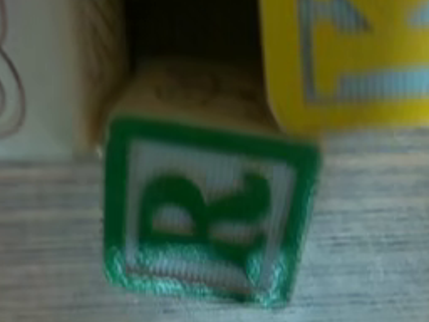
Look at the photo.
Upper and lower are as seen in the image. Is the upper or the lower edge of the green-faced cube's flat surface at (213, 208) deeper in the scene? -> lower
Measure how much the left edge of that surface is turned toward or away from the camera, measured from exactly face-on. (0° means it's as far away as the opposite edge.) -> away by 6 deg
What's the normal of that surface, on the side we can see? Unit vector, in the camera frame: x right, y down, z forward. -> [-0.09, 0.34, -0.94]
